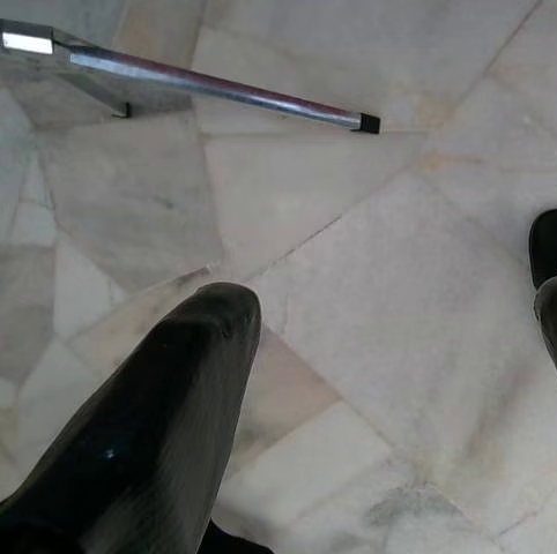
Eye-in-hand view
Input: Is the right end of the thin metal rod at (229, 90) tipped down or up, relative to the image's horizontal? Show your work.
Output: Ends: right (366, 123); left (61, 50)
Result: Down
